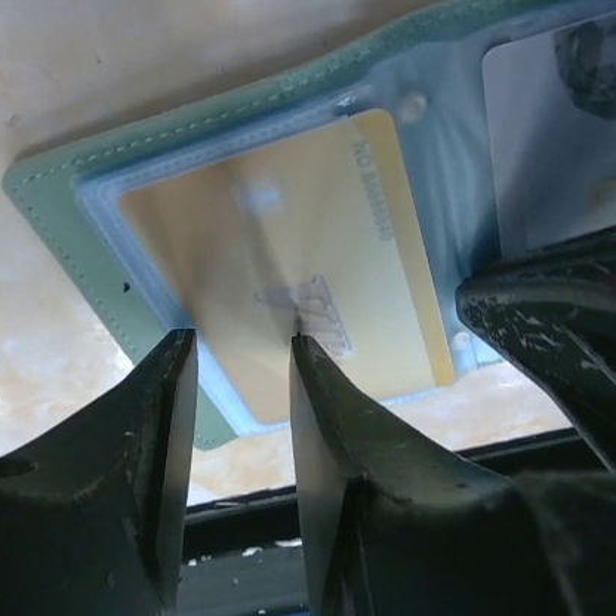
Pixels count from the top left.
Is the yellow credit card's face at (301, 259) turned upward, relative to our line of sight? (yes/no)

no

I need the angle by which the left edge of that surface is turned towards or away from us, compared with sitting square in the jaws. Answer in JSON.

{"direction": "towards", "degrees": 3}

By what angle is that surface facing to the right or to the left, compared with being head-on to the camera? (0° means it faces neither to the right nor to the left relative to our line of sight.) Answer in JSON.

{"direction": "right", "degrees": 9}

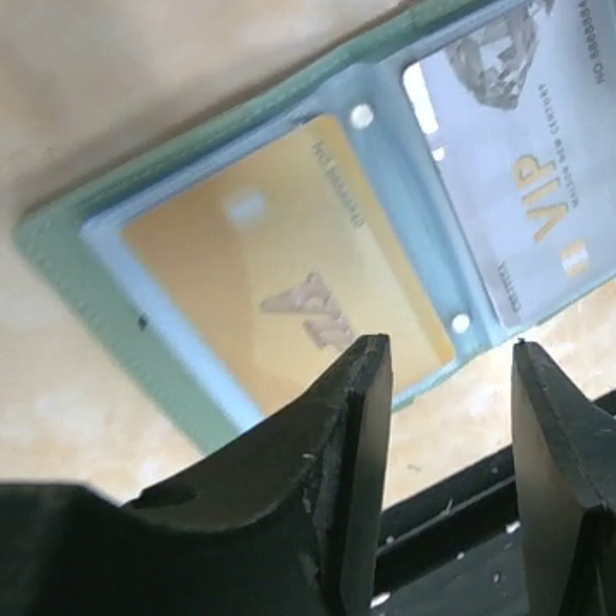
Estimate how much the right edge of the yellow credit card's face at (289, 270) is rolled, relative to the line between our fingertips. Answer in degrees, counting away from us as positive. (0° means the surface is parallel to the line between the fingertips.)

22

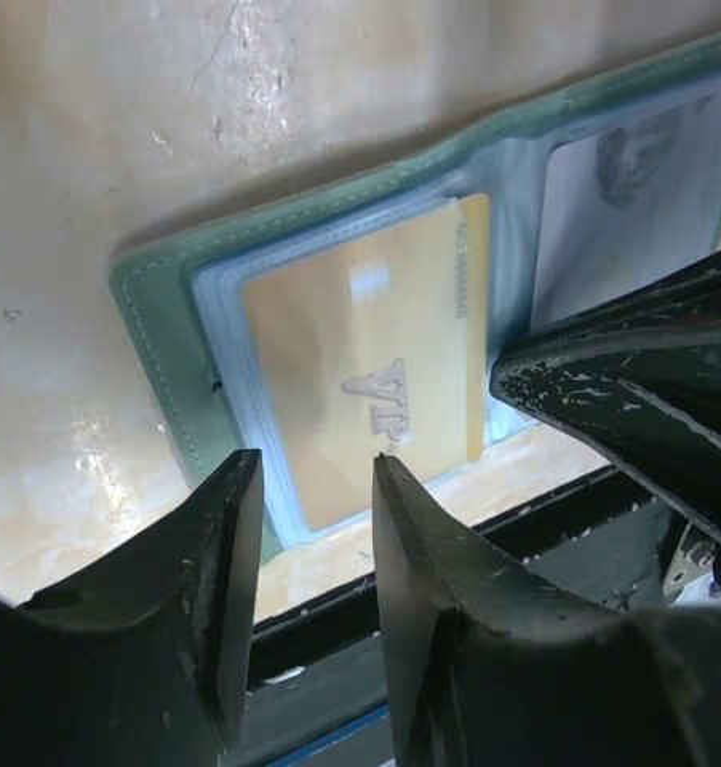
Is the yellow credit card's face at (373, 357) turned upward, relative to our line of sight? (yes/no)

no

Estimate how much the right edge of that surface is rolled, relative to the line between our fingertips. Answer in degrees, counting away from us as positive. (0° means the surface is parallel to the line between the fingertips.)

23

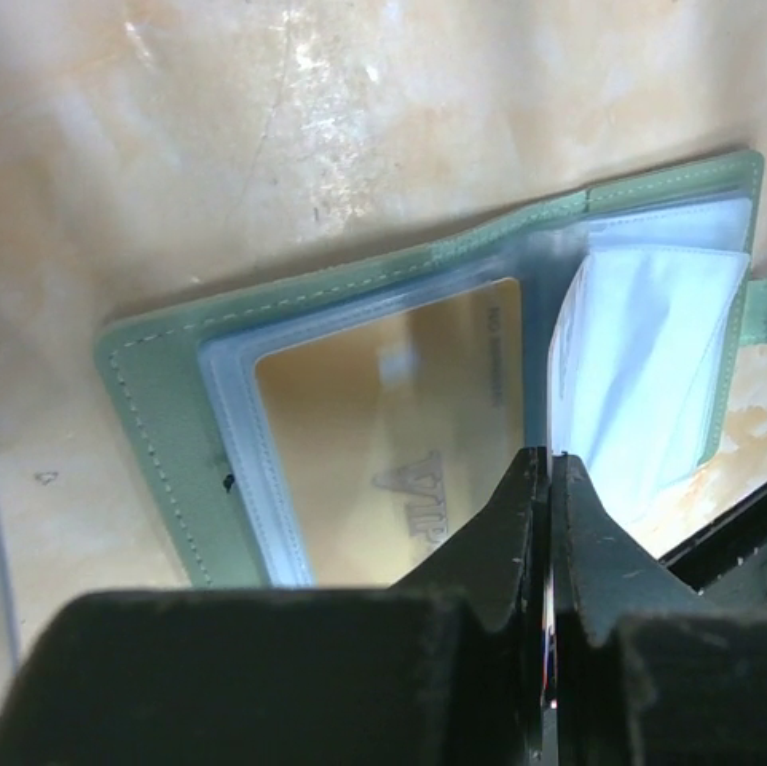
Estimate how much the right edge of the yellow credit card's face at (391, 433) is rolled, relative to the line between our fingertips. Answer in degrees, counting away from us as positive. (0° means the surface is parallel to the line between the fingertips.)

38

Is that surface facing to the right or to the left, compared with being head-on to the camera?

right

